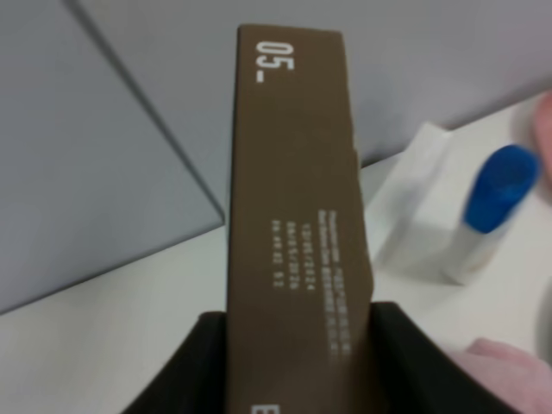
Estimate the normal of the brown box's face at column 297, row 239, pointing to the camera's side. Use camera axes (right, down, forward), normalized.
x=0.14, y=-0.46, z=-0.88
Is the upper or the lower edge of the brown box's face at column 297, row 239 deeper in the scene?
the upper edge
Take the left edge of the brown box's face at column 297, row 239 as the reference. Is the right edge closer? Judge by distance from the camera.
no
